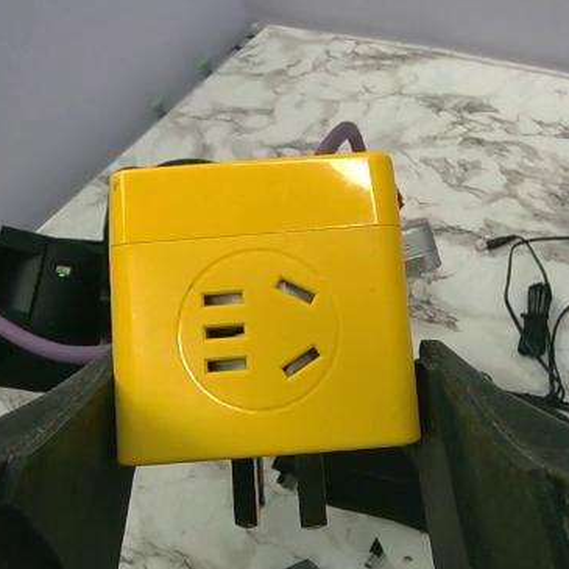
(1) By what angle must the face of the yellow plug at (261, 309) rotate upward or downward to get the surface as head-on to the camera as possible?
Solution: Turn it downward by 5 degrees
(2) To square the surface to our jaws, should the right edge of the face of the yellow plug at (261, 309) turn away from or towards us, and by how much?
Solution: Turn it towards us by 2 degrees
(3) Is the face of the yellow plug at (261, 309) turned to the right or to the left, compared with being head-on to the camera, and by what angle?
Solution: To the left by 4 degrees
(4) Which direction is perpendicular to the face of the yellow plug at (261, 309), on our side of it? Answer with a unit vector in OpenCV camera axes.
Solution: x=-0.03, y=-0.13, z=-0.99
